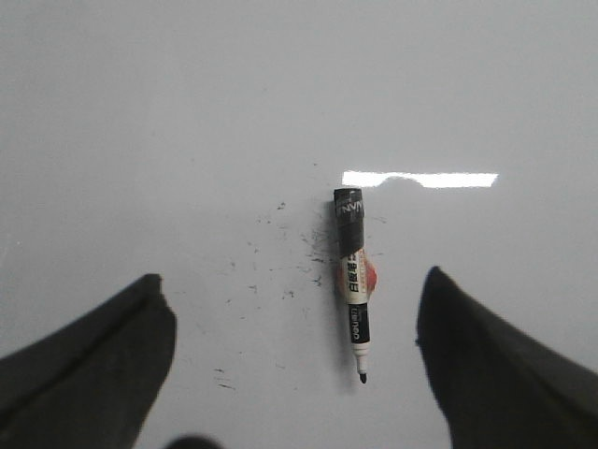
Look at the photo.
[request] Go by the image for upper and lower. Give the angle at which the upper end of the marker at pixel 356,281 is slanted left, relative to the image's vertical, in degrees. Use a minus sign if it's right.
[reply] 4
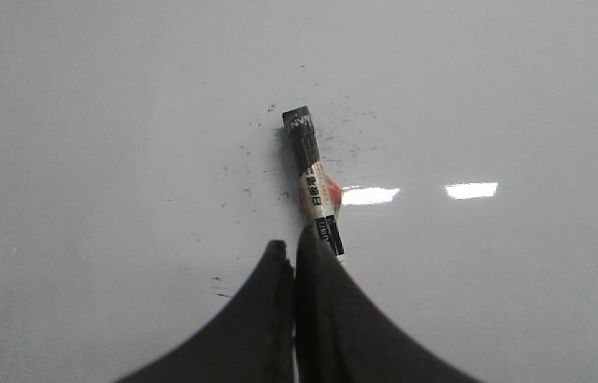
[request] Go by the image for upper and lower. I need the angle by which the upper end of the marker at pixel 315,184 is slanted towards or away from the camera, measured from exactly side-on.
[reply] 0°
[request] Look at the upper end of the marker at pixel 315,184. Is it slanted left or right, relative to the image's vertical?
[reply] left
